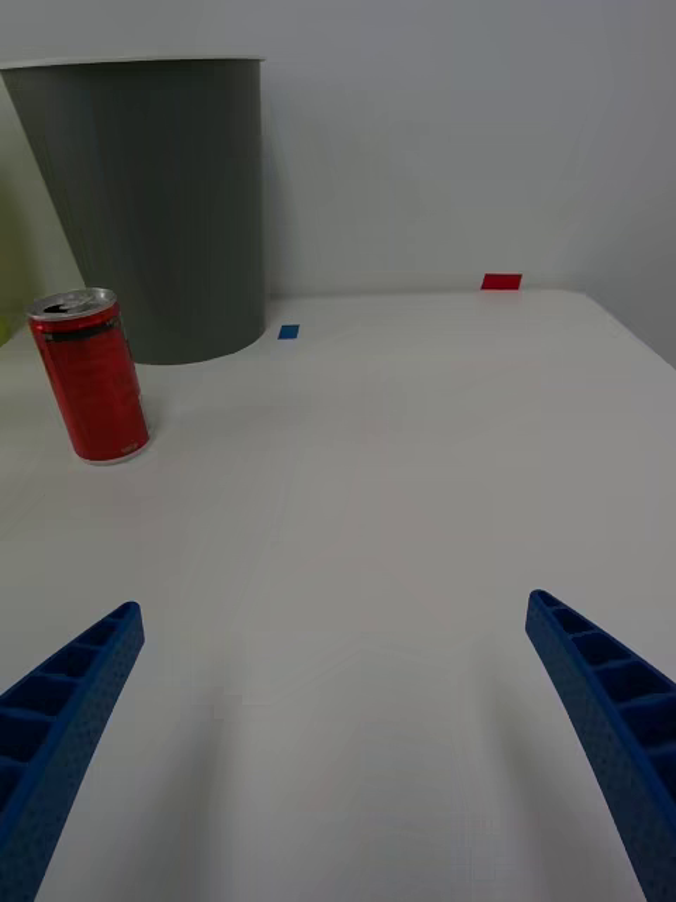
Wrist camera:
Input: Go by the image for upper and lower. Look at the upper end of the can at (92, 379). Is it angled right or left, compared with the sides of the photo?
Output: left
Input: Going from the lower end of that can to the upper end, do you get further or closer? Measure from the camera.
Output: closer
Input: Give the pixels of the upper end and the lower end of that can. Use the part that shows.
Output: (66, 291) and (117, 461)
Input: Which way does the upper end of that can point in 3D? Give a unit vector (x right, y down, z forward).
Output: x=-0.02, y=-0.82, z=-0.58
